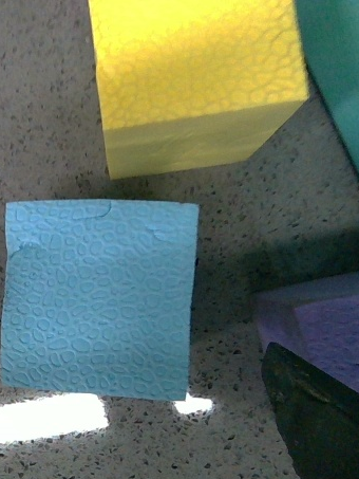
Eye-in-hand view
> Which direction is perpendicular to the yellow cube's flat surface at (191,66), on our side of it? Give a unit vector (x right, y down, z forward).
[0.14, -0.06, -0.99]
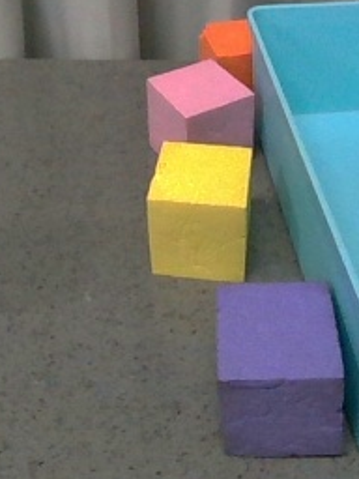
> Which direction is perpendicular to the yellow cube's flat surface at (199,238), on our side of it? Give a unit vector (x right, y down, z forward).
[-0.16, 0.69, -0.71]
